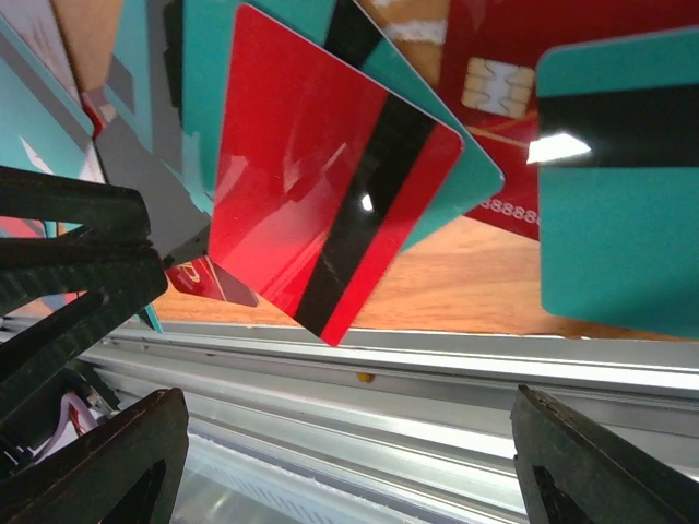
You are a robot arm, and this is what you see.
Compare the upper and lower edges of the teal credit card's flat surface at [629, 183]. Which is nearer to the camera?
the upper edge
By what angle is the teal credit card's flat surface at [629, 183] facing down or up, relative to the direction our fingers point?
down by 15 degrees
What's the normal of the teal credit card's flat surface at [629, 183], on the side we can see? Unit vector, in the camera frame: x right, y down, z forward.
x=-0.51, y=0.57, z=-0.65
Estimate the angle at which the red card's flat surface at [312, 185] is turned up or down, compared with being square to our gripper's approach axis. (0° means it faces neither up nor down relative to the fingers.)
down by 15 degrees
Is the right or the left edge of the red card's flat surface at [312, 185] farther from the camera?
the left edge
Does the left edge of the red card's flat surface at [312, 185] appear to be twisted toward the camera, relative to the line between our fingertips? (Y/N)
N
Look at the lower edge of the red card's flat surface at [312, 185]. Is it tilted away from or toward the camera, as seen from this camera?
away from the camera
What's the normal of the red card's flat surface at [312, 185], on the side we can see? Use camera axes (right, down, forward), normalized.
x=-0.50, y=0.57, z=-0.65
